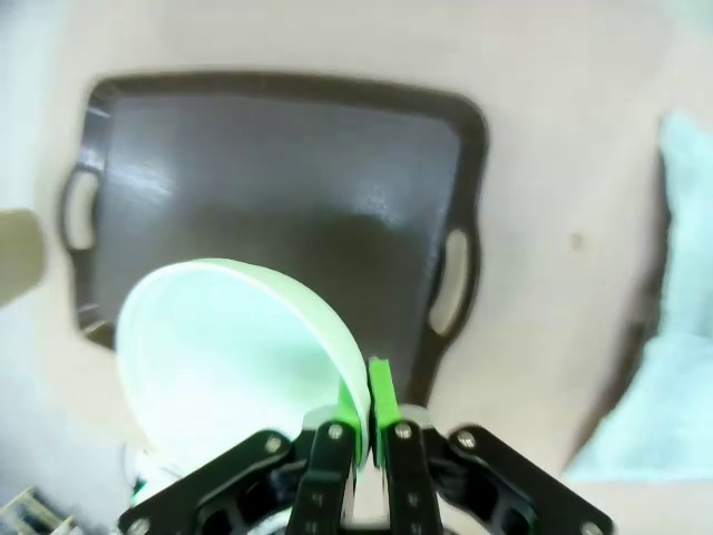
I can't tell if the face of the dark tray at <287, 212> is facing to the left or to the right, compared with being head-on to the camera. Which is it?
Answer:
To the left
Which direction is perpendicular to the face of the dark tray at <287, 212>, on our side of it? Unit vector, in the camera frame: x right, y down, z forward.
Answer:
[-0.18, 0.19, -0.97]
